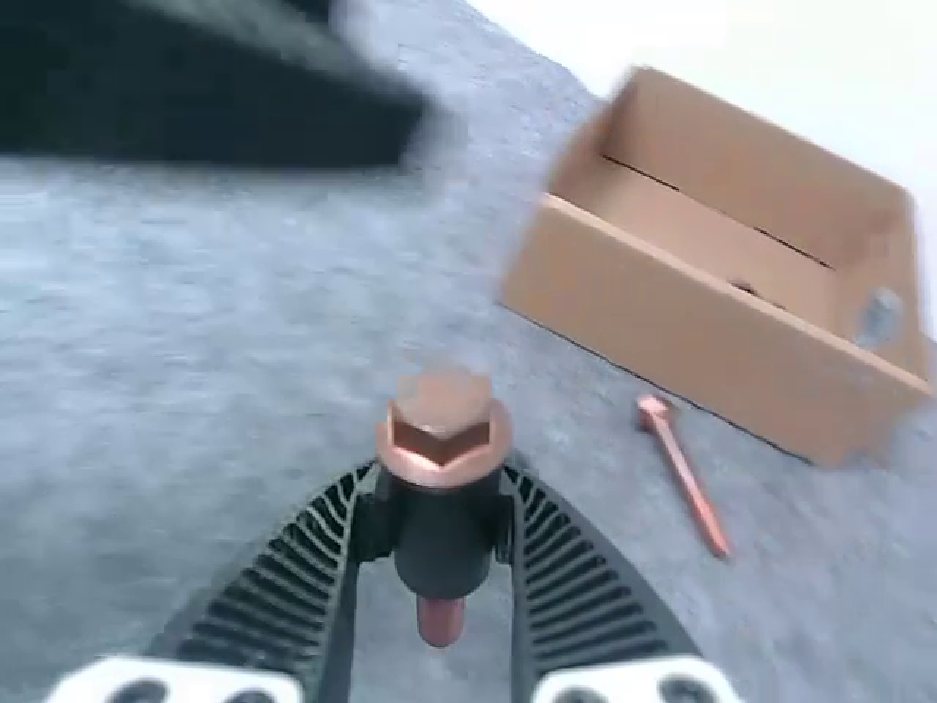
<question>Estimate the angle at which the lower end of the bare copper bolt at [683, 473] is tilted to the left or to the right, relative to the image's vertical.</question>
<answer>26° right</answer>
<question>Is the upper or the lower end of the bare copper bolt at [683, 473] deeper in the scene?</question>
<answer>upper</answer>
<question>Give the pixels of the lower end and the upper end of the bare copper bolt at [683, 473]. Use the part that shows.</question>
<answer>[725, 557] and [645, 395]</answer>
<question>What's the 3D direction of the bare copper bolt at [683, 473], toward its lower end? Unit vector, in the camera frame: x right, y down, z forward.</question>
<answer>x=0.30, y=0.83, z=-0.47</answer>
